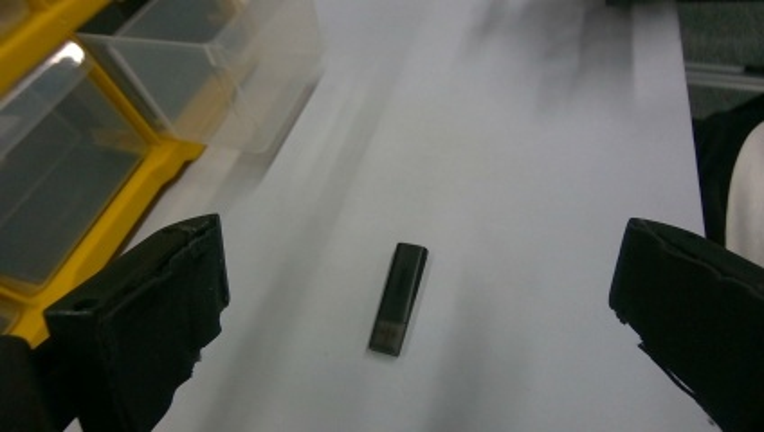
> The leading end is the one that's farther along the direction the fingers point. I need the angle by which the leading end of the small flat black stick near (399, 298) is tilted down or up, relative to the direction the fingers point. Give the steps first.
Ends: upper (415, 244); lower (382, 354)
Axis, lower to upper (right, down, forward): (0.30, -0.83, 0.48)
Fingers: (0.00, -0.30, 0.95)
Result: 43° up
